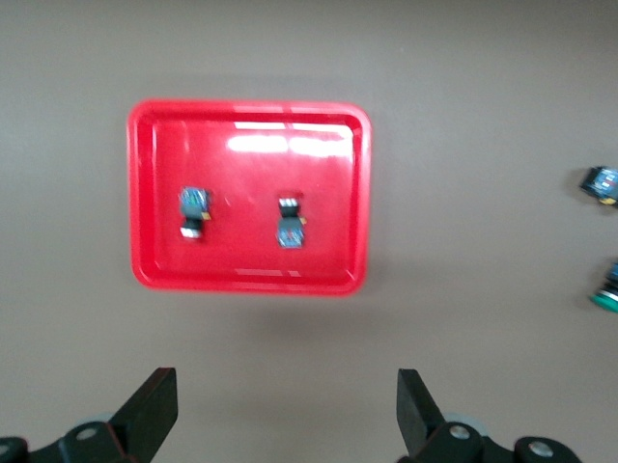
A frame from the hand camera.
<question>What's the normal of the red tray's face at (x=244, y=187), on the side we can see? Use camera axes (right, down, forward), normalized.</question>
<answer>[-0.04, 0.11, -0.99]</answer>
